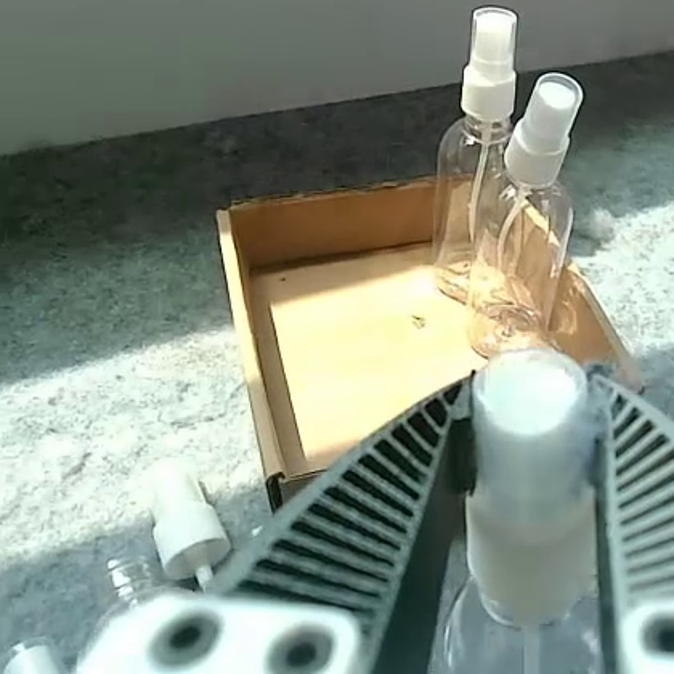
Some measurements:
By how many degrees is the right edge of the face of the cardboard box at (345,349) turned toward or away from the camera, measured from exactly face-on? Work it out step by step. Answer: Normal (right, down, forward): (-0.02, -0.65, -0.76)
Result: 1 degree toward.
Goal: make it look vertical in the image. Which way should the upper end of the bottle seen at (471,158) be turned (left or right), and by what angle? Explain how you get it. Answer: Ends: upper (504,10); lower (440,296)
Result: Turn it 13 degrees left.
